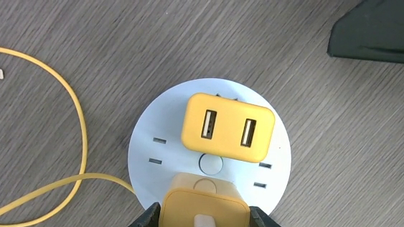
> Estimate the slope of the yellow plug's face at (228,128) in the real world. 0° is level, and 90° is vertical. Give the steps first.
Normal (right, down, forward): (-0.01, -0.01, -1.00)
Up: (0.05, 0.00, -1.00)
Result: 3 degrees
